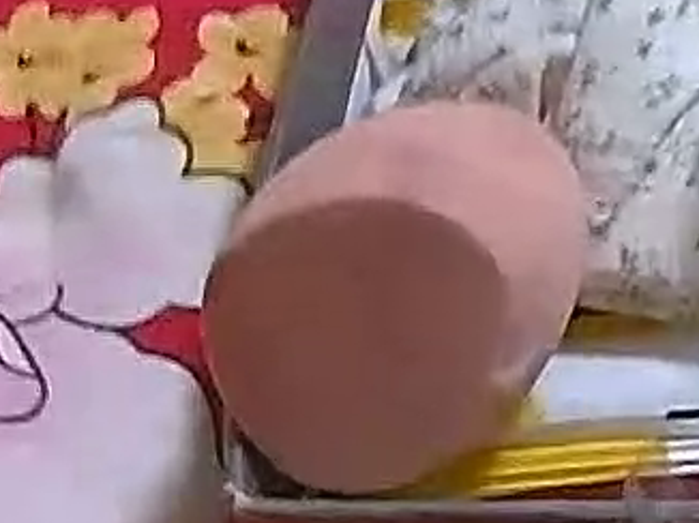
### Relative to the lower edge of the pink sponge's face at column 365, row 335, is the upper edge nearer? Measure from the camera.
Yes.

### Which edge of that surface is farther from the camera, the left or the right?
Left.

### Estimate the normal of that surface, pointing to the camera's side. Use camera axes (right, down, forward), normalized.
[-0.21, 0.36, -0.91]

